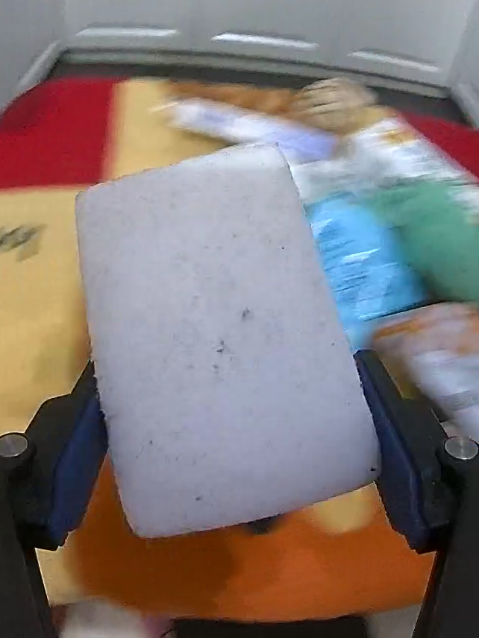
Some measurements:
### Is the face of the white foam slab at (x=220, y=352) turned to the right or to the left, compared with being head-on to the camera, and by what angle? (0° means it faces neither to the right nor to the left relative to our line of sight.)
4 degrees to the left

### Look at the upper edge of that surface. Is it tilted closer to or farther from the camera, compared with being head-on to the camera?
Farther from the camera

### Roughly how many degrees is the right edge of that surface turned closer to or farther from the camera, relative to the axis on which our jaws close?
3 degrees closer to the camera

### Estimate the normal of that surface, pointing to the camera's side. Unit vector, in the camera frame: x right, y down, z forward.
(-0.03, -0.27, -0.96)

